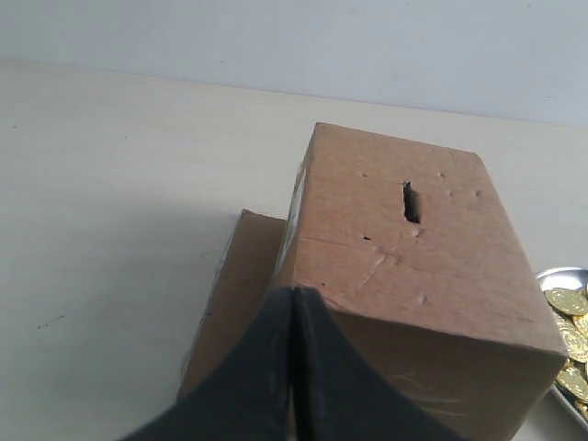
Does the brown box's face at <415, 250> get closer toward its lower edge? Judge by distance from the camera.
yep
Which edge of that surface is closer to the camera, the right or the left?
left
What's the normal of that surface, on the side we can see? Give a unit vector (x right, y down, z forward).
(0.16, -0.77, -0.62)
